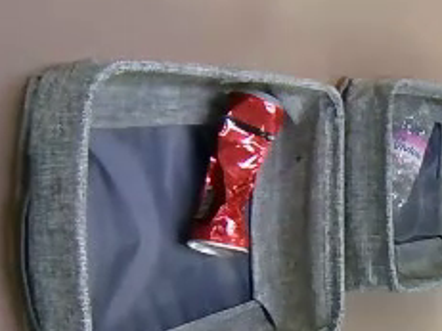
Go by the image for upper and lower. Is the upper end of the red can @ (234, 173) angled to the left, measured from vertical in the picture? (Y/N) N
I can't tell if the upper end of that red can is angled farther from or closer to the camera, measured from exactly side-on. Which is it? Farther from the camera.
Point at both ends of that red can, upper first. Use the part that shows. (258, 92) and (213, 255)
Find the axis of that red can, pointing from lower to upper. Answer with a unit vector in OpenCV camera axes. x=0.25, y=-0.95, z=0.19
